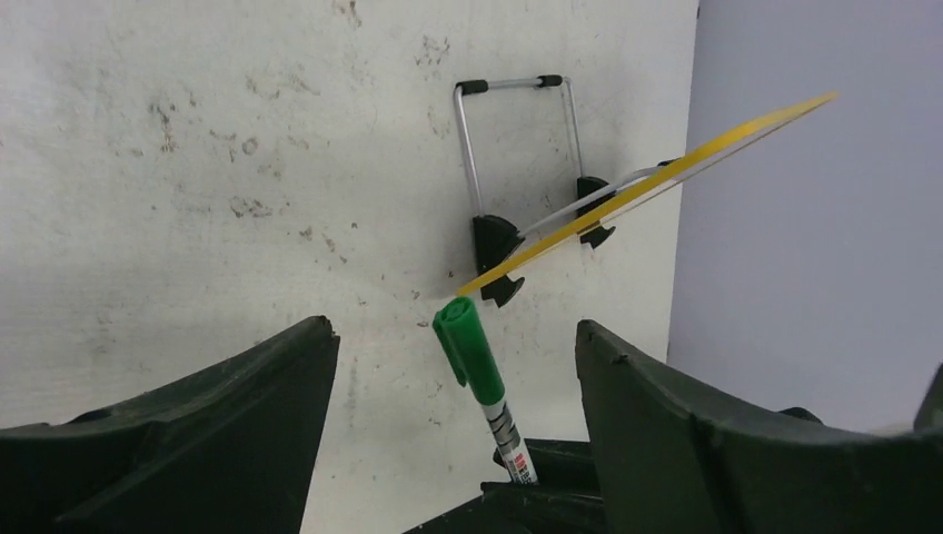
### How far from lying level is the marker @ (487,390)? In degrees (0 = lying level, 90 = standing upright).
5°

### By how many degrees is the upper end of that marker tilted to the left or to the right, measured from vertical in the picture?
left by 24°

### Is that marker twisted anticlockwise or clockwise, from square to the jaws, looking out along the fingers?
anticlockwise

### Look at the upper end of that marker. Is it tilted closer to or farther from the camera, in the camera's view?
closer

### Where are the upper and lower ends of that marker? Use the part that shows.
(447,301) and (529,486)

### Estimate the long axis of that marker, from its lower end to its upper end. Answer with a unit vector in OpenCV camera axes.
(-0.30, -0.78, -0.55)

